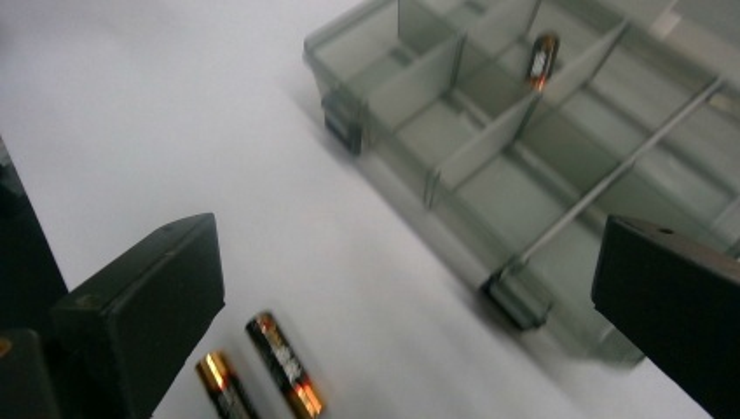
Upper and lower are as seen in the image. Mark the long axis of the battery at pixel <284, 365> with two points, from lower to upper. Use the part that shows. <314, 416> and <255, 316>
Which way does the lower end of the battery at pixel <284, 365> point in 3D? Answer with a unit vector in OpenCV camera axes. (0.60, 0.70, -0.39)
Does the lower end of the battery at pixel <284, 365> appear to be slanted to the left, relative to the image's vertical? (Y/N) N
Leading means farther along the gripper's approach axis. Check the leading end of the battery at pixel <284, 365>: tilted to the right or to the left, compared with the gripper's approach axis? to the left
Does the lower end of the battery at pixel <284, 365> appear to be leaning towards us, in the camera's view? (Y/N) Y
